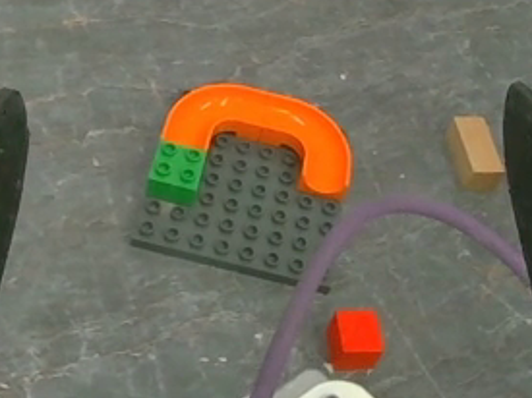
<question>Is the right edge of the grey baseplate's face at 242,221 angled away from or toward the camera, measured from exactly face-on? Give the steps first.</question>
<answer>Normal (right, down, forward): (0.20, -0.51, -0.84)
Result: away</answer>
